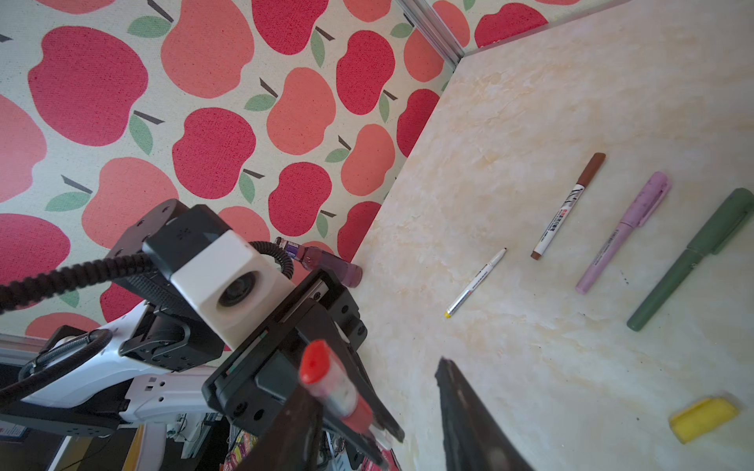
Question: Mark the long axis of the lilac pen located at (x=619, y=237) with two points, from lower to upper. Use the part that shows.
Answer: (x=578, y=292) and (x=667, y=174)

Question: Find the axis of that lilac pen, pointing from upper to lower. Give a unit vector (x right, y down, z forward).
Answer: x=-0.54, y=0.82, z=0.19

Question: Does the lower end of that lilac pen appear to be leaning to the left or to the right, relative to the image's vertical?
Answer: Left.

